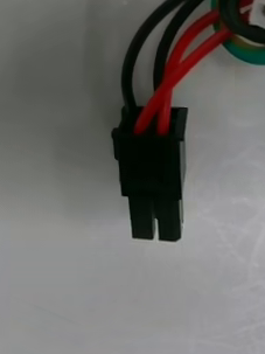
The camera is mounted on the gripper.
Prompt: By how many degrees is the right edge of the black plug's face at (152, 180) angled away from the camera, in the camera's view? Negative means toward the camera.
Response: -6

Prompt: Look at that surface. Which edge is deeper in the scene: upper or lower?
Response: the lower edge

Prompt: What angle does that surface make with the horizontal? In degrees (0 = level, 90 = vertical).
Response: 7°

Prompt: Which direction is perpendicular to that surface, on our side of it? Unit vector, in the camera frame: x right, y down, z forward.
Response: x=-0.11, y=0.64, z=-0.76

